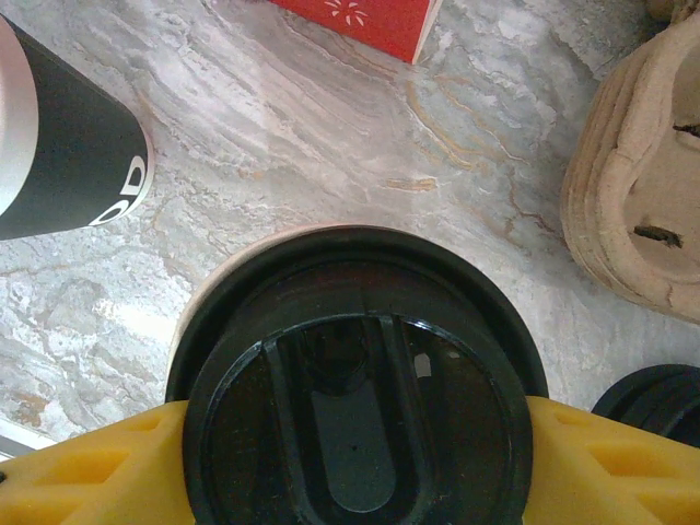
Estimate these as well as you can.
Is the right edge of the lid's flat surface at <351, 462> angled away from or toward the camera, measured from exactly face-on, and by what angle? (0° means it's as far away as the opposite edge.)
3 deg away.
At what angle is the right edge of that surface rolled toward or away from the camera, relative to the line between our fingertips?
2 deg away.
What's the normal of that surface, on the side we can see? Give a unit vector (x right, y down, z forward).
[0.04, 0.04, -1.00]
